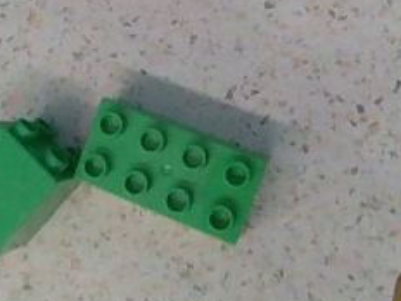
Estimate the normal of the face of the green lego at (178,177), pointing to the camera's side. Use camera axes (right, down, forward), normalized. [-0.17, 0.04, -0.99]
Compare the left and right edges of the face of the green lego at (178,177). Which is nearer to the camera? right
